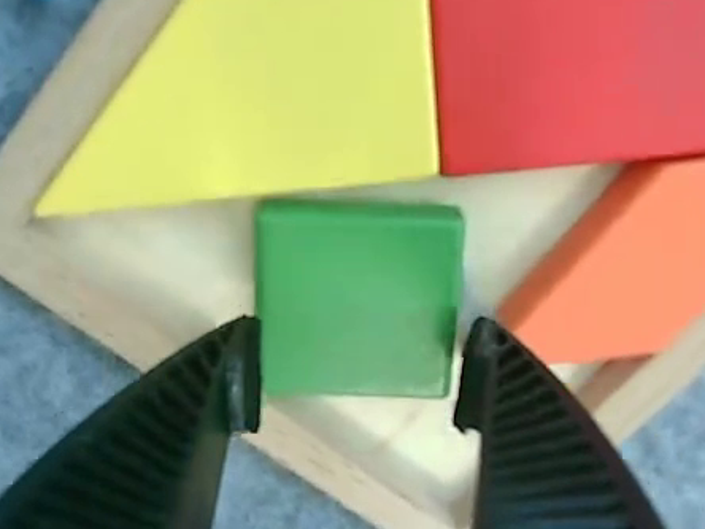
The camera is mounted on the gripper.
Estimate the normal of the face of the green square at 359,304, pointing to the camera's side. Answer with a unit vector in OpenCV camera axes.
[0.04, 0.38, -0.92]
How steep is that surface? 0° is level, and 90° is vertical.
1 deg
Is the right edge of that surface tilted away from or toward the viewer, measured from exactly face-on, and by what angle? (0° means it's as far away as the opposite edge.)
Away by 3 deg
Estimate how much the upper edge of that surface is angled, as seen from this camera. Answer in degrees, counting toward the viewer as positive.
26
